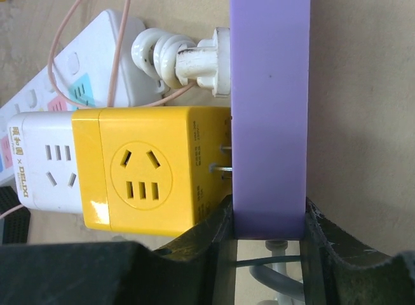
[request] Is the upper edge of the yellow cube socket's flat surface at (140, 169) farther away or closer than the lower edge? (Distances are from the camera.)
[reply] Closer.
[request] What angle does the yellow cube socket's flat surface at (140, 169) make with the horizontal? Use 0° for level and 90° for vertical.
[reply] 18°.
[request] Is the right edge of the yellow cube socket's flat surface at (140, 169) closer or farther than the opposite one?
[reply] Closer.
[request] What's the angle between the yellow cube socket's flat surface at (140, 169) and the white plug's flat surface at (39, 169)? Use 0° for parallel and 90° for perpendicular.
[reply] 2°.
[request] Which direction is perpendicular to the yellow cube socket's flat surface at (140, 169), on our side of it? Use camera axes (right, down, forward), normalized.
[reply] [-0.43, 0.15, -0.89]
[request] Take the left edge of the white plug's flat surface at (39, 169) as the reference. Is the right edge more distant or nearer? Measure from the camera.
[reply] Nearer.
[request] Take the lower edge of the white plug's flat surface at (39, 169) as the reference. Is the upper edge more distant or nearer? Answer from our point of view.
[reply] Nearer.
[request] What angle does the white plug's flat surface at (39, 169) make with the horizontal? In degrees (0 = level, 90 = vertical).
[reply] 18°.
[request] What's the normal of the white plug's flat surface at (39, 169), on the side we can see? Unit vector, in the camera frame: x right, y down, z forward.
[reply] [-0.43, 0.19, -0.88]
